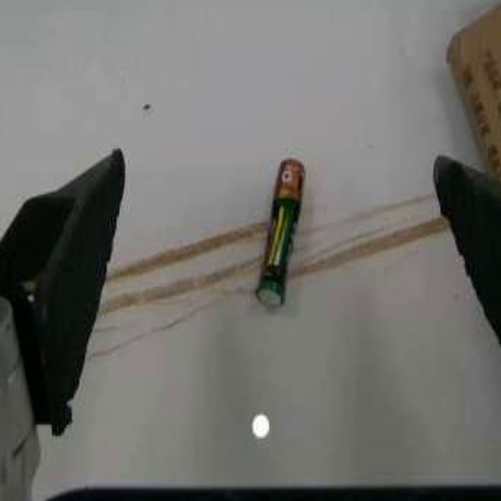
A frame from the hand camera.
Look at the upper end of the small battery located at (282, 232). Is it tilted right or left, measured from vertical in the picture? Right
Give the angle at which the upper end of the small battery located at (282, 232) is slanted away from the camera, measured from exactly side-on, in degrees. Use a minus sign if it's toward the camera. 32
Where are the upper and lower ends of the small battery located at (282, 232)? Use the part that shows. (295, 159) and (268, 306)
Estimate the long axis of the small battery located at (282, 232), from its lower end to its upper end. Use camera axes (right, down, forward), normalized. (0.24, -0.84, 0.48)
